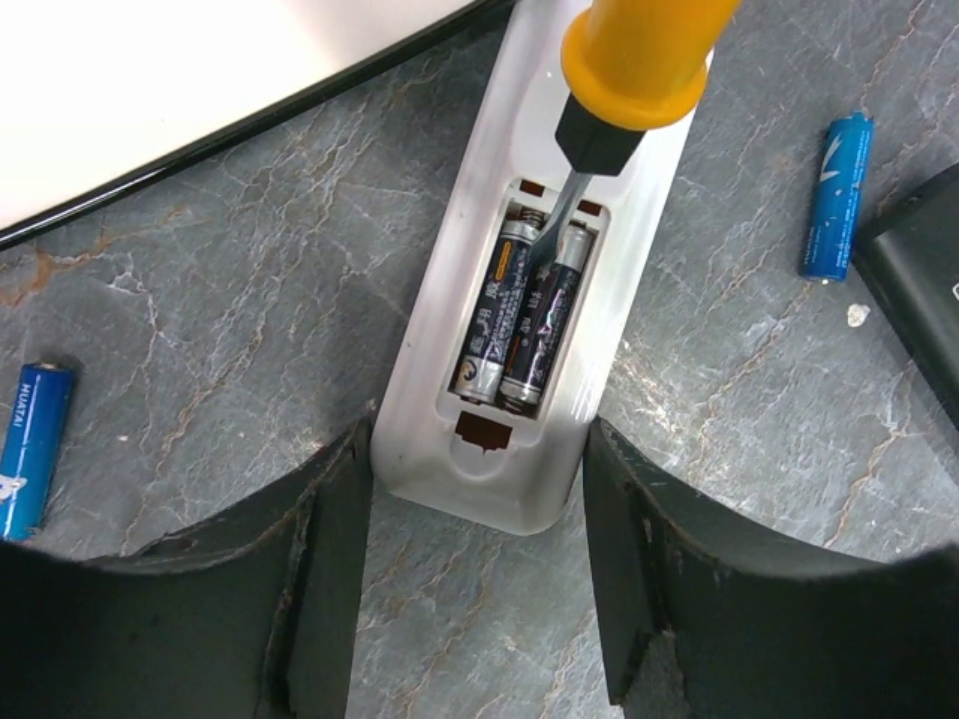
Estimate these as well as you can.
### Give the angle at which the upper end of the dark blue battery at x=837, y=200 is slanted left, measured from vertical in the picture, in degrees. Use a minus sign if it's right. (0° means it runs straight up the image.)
-11

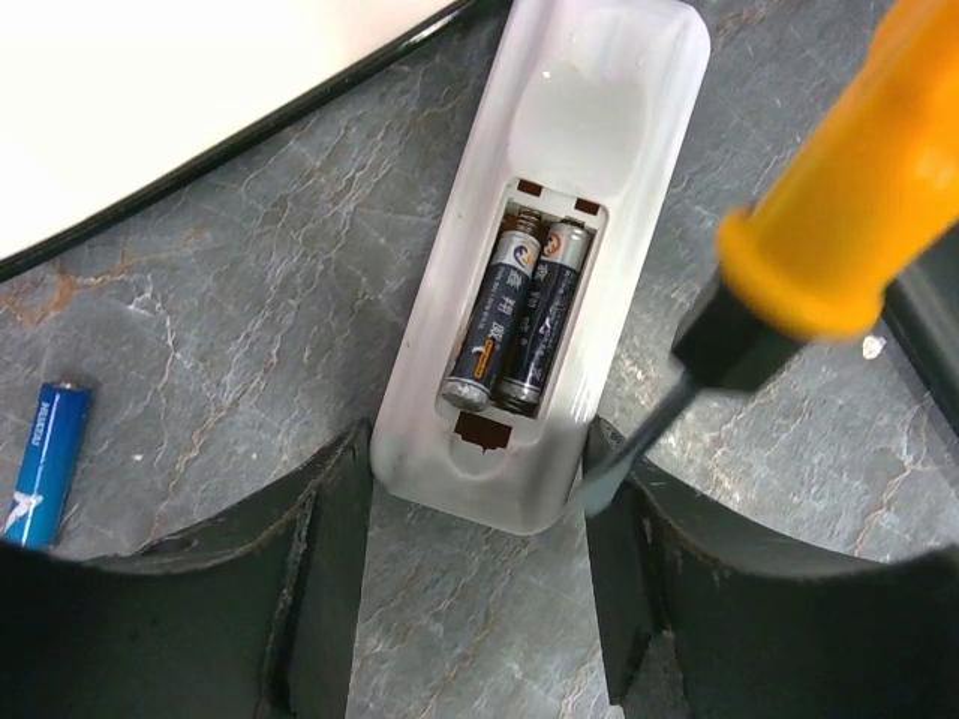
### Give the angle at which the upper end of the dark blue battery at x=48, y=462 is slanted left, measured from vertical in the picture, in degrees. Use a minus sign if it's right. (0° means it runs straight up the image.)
-16

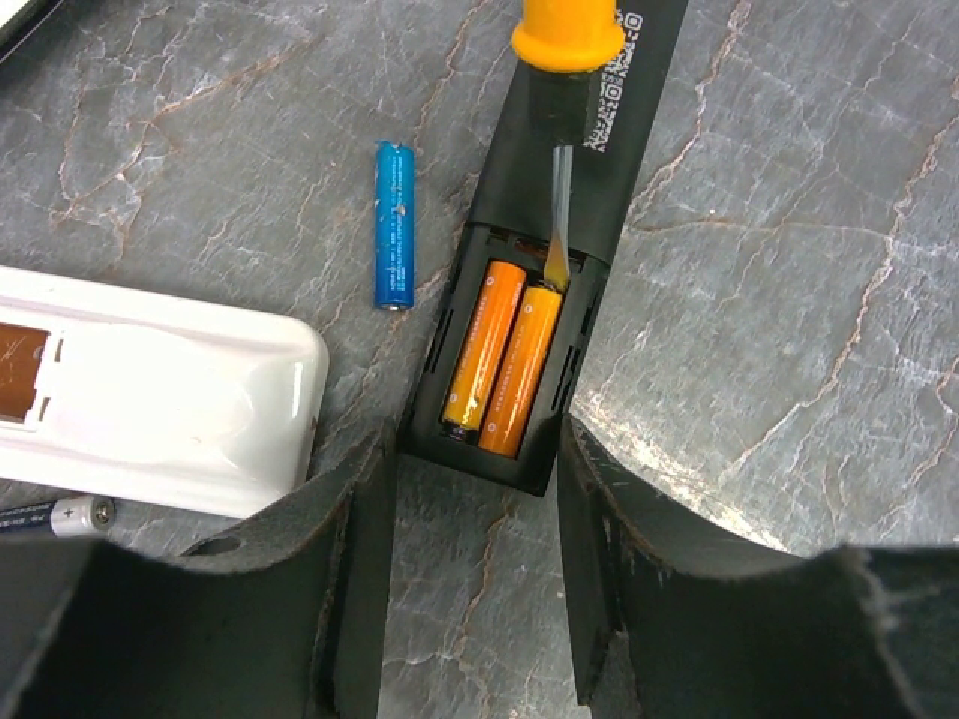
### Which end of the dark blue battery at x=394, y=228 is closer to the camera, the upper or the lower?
lower

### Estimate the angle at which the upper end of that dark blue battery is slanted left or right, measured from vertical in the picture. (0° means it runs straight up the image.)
0°

